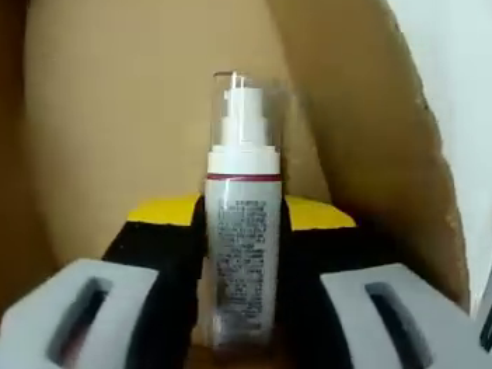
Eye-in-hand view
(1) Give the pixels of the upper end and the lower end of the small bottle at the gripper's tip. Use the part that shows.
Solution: column 244, row 72 and column 241, row 350
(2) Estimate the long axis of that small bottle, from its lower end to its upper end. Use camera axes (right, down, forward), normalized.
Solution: x=0.01, y=-1.00, z=0.09
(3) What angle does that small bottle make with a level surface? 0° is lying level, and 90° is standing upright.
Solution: 11°.
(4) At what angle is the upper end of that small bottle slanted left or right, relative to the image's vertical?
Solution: Right by 1°.
